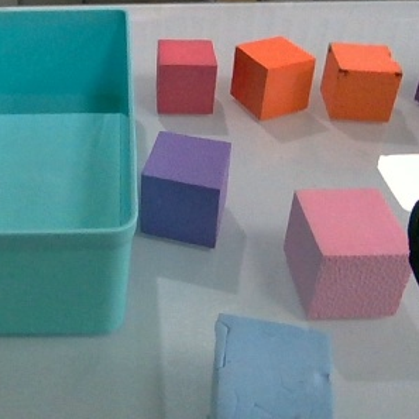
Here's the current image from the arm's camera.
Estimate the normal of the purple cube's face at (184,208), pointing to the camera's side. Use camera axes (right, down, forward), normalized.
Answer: [-0.16, 0.68, -0.71]
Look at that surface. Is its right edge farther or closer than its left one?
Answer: closer
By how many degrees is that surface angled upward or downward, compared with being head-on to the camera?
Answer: 44° downward
